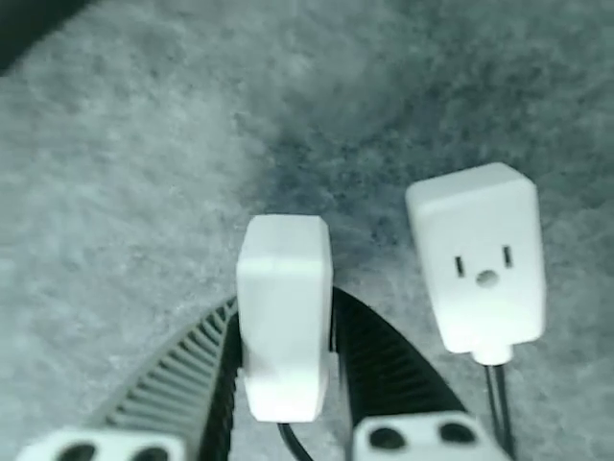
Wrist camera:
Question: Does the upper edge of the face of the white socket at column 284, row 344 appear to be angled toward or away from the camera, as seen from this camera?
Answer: toward the camera

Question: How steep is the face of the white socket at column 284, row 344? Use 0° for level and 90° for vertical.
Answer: 6°

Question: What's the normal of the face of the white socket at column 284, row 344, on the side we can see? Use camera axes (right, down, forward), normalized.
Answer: x=-0.05, y=0.40, z=-0.92

